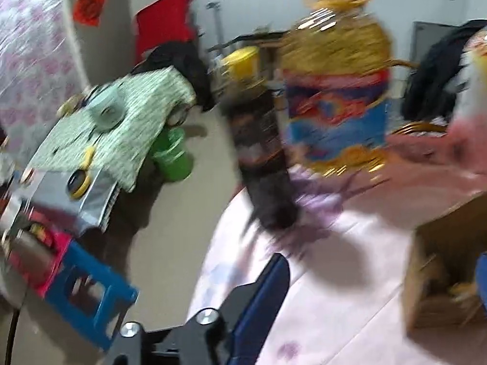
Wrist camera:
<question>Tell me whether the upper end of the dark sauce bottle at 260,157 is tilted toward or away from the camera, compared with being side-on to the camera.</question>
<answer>Toward the camera.</answer>
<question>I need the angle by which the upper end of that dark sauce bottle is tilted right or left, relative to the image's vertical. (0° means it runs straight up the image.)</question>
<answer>Left by 15 deg.</answer>
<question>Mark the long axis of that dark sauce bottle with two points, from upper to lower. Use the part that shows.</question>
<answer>243,85 and 282,229</answer>
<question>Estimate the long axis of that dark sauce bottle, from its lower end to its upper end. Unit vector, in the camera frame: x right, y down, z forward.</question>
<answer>[-0.27, -0.72, -0.64]</answer>
